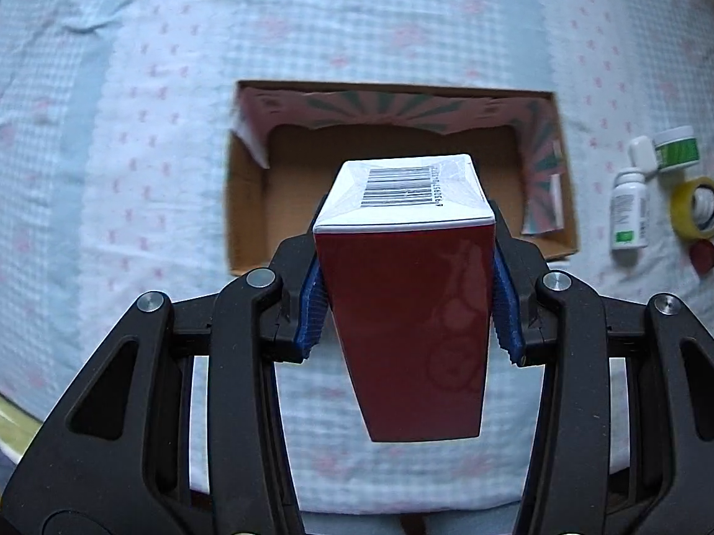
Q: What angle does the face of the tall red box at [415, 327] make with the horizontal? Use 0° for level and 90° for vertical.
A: 31 deg
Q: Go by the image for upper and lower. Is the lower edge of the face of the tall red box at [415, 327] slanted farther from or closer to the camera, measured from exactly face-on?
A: Farther from the camera
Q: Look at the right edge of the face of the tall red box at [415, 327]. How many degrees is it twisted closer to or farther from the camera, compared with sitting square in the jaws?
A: 0 deg
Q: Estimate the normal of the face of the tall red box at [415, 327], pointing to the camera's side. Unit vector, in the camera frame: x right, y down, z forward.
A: (-0.12, 0.56, -0.82)
